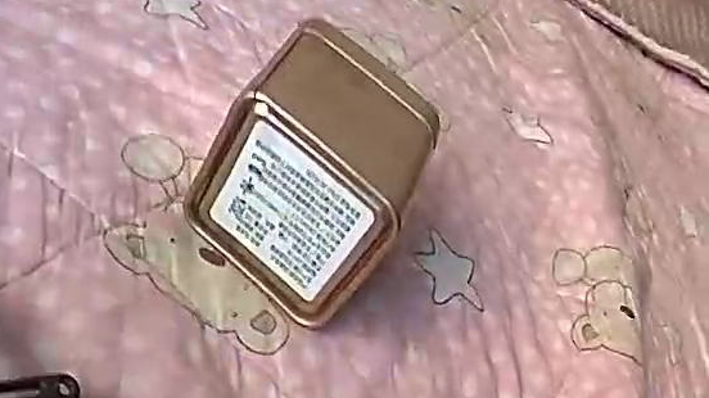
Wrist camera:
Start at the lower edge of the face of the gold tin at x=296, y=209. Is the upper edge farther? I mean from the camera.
no
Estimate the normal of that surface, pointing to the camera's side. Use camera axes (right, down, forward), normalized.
x=-0.30, y=0.47, z=-0.83
